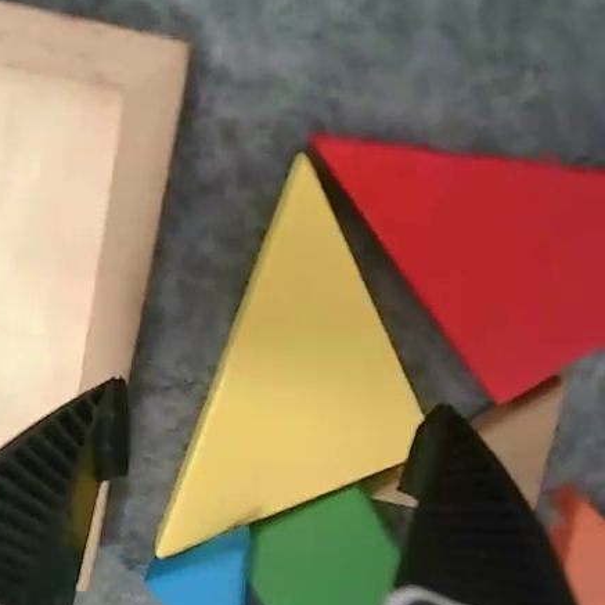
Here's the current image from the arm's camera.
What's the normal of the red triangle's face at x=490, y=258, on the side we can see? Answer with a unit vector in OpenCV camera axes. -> x=0.18, y=0.33, z=-0.93
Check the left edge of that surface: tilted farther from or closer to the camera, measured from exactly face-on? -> closer to the camera
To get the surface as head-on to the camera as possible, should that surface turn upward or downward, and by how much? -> turn it upward by 17 degrees
